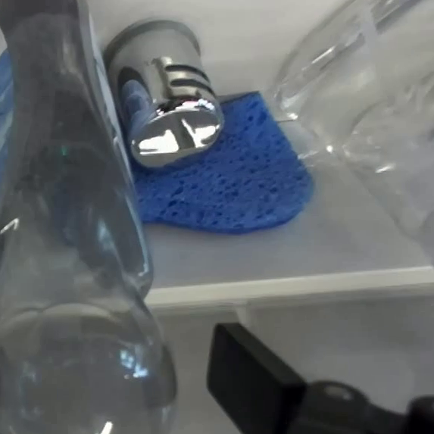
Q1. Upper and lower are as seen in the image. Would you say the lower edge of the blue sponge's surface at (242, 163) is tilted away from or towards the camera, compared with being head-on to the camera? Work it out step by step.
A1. Normal (right, down, forward): (0.28, -0.63, -0.73)
Result: Towards

